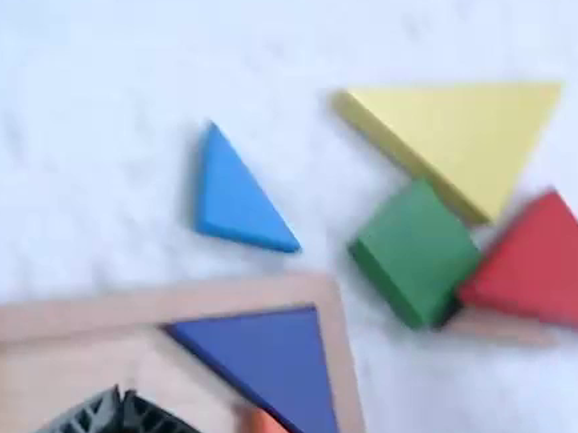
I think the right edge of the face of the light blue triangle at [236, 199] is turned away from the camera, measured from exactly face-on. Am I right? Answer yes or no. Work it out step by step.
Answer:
Normal (right, down, forward): [0.41, -0.25, -0.87]
Result: Yes.
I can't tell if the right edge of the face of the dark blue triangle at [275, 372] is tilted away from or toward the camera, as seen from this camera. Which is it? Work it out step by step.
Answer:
Normal (right, down, forward): [0.41, -0.28, -0.87]
Result: Away.
